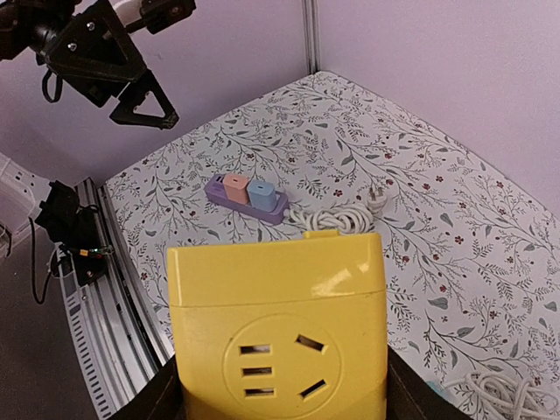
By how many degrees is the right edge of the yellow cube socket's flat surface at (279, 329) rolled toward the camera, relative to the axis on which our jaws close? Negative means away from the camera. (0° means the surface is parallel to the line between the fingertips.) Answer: -3
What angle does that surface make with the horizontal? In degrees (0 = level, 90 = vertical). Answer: 32°
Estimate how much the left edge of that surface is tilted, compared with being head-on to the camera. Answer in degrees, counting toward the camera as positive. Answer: 3
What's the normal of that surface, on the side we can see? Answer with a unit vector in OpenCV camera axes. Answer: x=0.05, y=-0.12, z=-0.99
